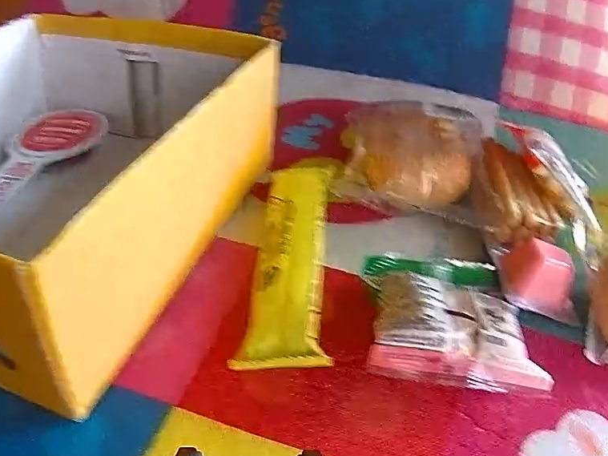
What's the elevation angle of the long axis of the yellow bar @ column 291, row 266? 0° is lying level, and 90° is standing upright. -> 4°
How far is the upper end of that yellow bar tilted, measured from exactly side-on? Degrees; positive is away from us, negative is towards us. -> 47
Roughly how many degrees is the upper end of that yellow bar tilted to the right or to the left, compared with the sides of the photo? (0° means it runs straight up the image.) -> Right by 6°
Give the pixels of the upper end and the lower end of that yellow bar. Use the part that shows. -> column 302, row 155 and column 279, row 376
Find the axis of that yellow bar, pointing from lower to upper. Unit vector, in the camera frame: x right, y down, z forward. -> [0.06, -0.66, 0.75]
